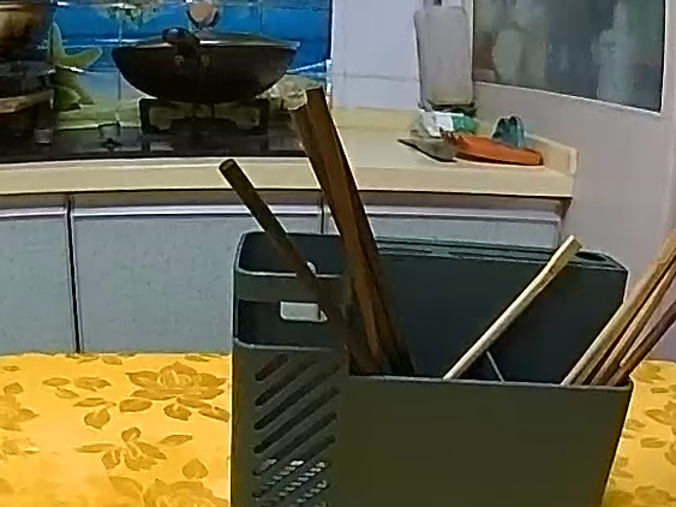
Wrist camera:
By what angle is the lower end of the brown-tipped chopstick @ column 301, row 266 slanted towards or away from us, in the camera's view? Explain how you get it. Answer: Ends: lower column 376, row 372; upper column 223, row 161
Axis, upper to lower (right, down, forward): x=0.47, y=0.70, z=0.54
Result: 33° away from us
